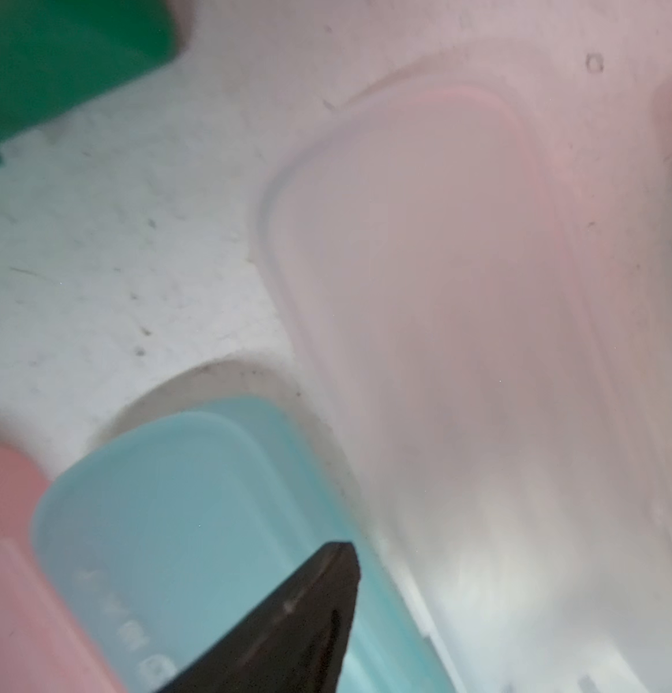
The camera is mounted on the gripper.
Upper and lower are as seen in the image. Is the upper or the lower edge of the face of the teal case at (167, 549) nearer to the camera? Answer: upper
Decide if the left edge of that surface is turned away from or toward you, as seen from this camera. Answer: away
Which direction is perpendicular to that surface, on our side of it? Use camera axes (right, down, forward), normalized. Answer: x=-0.46, y=0.15, z=-0.88
